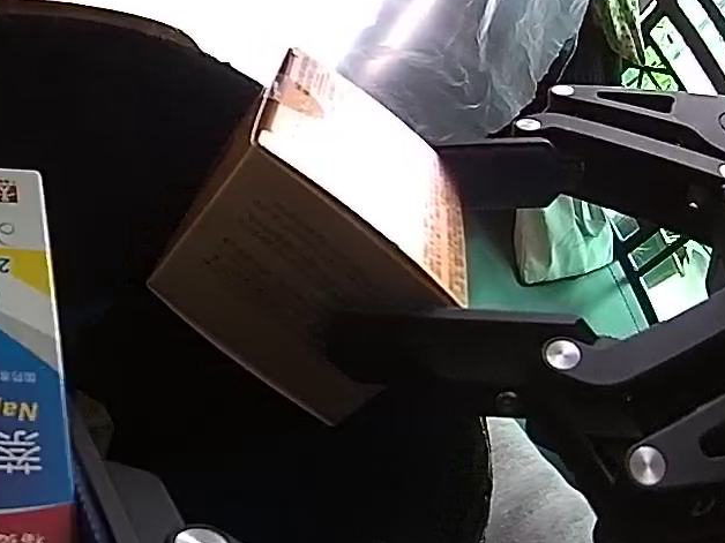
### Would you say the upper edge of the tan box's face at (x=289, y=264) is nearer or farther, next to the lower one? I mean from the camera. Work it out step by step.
Normal (right, down, forward): x=-0.08, y=0.55, z=-0.83
Result: Nearer.

